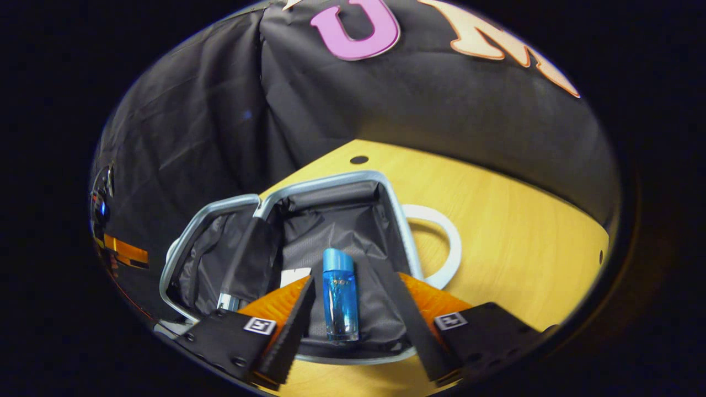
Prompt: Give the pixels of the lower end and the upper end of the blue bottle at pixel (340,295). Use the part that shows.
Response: (345,342) and (337,247)

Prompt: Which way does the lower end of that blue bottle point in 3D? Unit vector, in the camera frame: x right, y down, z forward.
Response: x=0.10, y=0.66, z=-0.74

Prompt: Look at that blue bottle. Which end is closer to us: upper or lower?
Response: lower

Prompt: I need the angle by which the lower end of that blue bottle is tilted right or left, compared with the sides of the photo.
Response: 5° right

